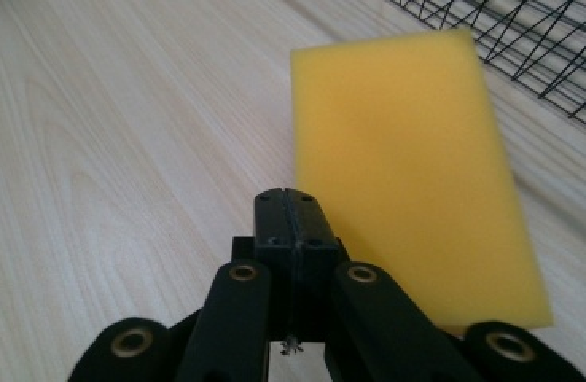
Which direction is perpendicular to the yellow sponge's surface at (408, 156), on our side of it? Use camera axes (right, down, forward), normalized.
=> [-0.12, -0.34, -0.93]
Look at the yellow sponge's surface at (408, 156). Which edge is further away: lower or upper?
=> the upper edge
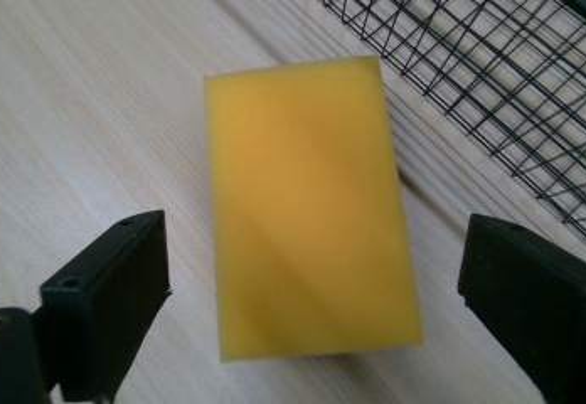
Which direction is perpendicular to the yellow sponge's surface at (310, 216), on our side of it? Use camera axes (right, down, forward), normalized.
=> [-0.03, -0.19, -0.98]
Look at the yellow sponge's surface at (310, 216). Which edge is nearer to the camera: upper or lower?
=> the lower edge
